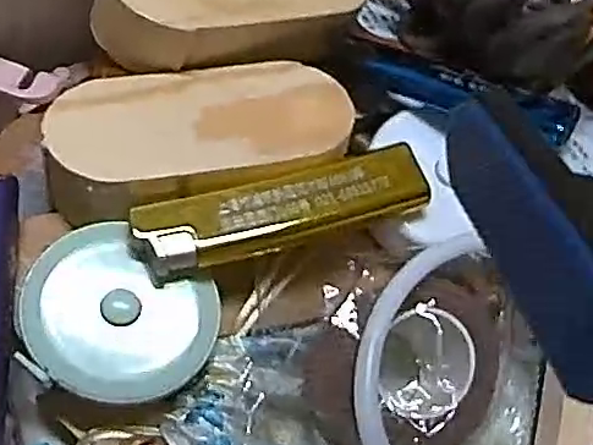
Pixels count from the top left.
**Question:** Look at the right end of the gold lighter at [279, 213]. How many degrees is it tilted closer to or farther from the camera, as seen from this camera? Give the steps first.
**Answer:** Ends: right [423, 168]; left [133, 249]
Axis, left to right (right, down, forward): (0.92, -0.26, 0.29)
Result: 17° farther

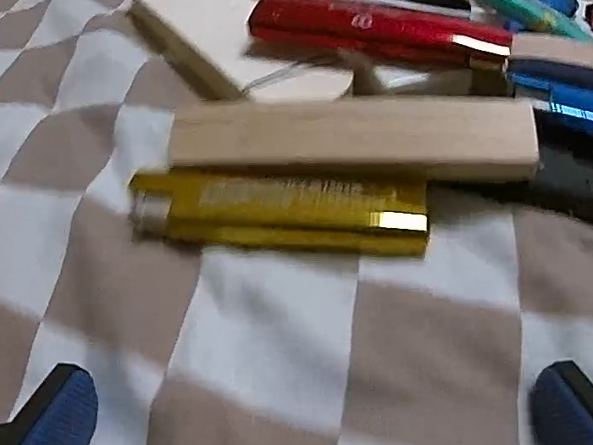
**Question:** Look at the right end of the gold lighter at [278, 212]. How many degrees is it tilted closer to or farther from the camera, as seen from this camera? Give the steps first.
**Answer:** Ends: right [429, 223]; left [128, 202]
Axis, left to right (right, down, forward): (0.99, 0.07, -0.10)
Result: 9° closer

